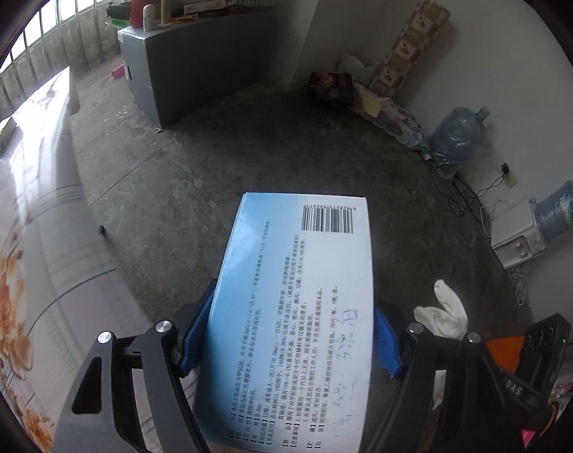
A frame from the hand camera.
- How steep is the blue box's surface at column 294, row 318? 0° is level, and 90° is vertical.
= 19 deg
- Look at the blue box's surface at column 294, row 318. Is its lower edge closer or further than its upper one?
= Closer
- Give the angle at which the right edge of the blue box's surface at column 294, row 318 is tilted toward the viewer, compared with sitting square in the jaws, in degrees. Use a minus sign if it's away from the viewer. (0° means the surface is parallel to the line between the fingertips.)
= 3
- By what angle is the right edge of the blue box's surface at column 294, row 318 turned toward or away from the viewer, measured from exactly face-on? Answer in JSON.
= {"direction": "toward", "degrees": 1}
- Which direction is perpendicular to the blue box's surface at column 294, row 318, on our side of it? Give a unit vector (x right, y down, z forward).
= [-0.04, -0.56, -0.83]
